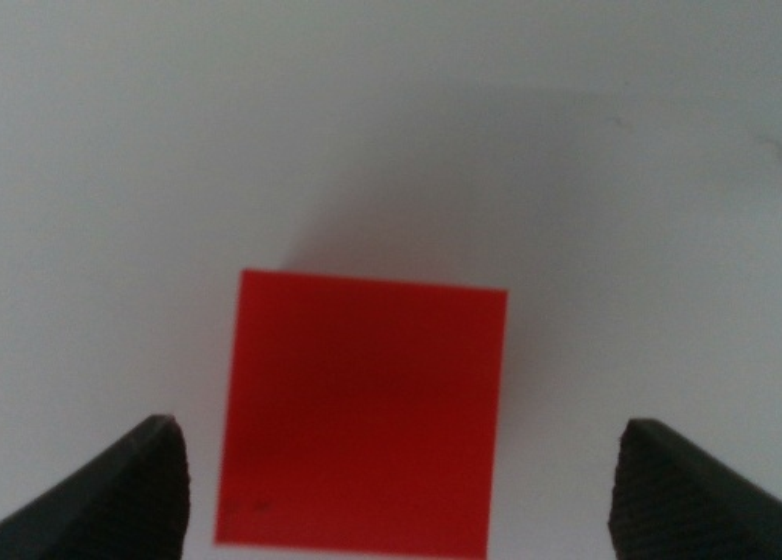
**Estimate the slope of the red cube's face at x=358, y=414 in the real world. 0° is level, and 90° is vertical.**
3°

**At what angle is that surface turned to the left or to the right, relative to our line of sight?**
2° to the right

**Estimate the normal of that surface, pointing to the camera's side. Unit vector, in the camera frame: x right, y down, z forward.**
x=0.08, y=-0.08, z=-0.99

